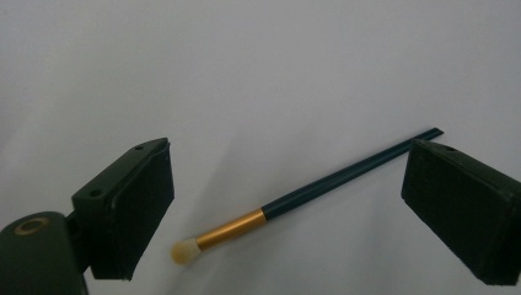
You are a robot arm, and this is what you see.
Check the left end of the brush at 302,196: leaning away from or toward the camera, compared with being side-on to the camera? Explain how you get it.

Ends: left 172,257; right 440,129
Axis, right to left (right, down, forward): [-0.91, 0.40, -0.14]
Result: toward the camera

